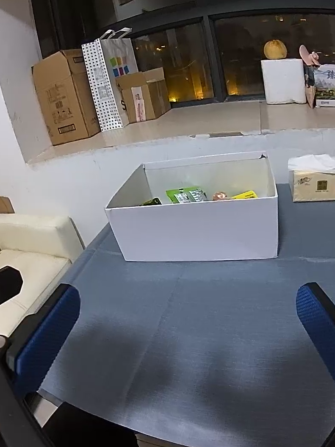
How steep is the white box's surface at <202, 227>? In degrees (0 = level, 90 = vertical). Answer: 90 deg
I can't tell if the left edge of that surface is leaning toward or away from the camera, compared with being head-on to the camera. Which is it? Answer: away
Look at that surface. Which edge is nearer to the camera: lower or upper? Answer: upper
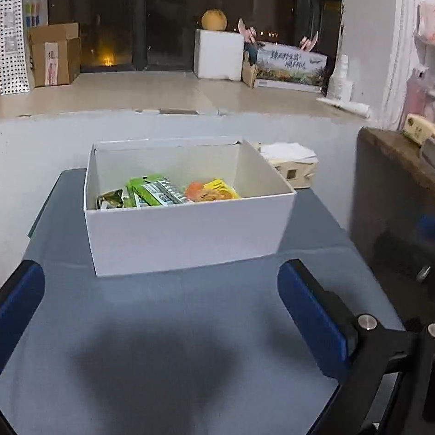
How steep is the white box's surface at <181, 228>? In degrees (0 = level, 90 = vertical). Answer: 90 deg
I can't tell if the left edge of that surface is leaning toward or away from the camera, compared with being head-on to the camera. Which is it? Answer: toward
